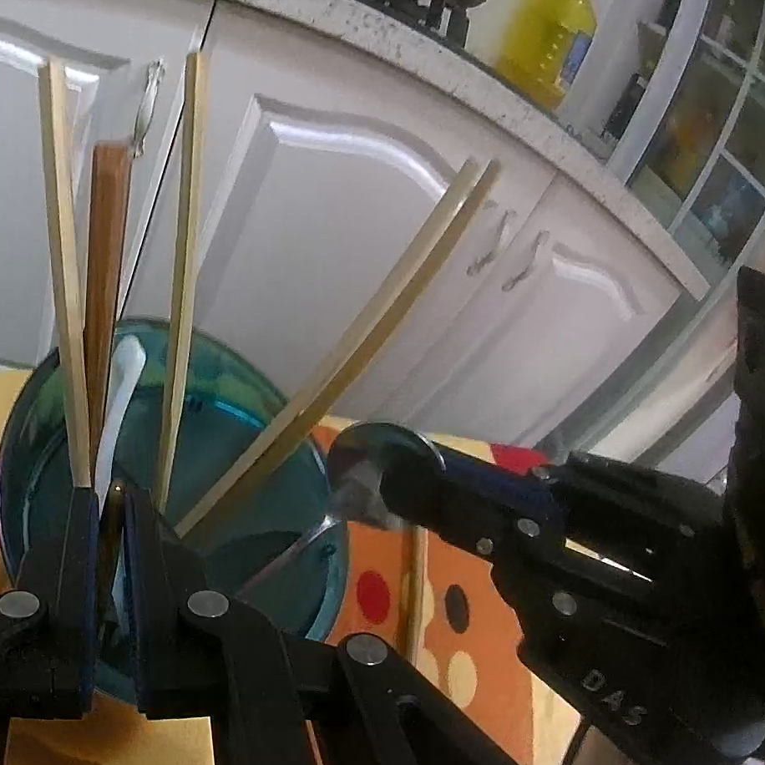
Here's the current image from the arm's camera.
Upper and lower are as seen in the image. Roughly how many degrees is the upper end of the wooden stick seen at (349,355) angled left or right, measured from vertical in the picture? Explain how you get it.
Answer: Ends: upper (490,156); lower (184,540)
Result: 39° right
